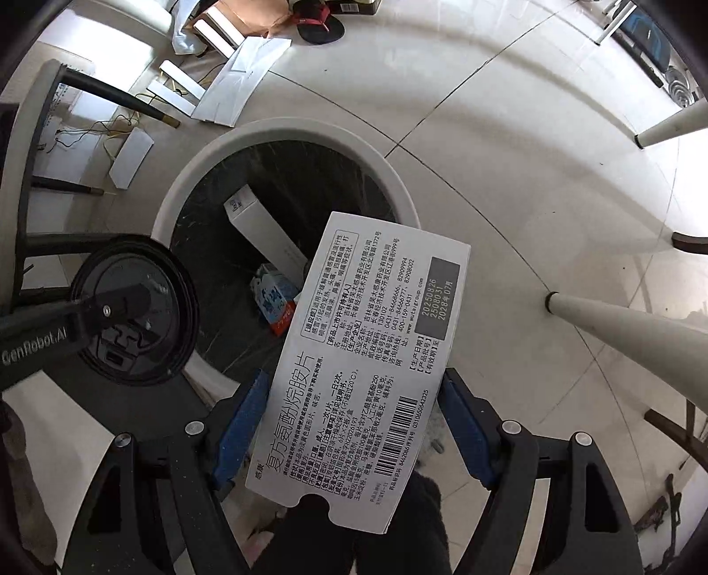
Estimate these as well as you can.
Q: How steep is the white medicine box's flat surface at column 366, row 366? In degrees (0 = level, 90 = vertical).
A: 13°.
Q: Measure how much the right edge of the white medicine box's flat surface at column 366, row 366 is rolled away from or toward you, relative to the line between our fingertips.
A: Toward by 6°.
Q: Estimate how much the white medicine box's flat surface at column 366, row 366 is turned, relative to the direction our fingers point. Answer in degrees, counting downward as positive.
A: -20
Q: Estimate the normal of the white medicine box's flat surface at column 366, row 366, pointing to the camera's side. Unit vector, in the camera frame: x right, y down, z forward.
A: [-0.08, -0.14, -0.99]
